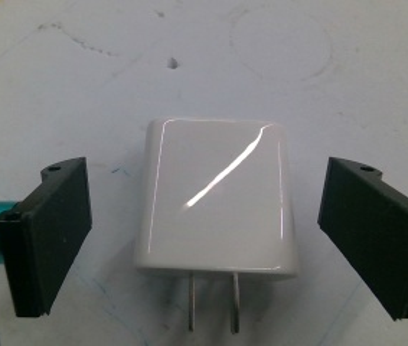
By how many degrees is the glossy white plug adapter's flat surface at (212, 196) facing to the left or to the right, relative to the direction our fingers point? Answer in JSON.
{"direction": "left", "degrees": 1}

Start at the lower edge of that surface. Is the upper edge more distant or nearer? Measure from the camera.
More distant

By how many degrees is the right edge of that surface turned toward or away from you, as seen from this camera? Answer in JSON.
{"direction": "away", "degrees": 5}

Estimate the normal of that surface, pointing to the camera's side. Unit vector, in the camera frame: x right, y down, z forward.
(0.06, -0.38, -0.92)

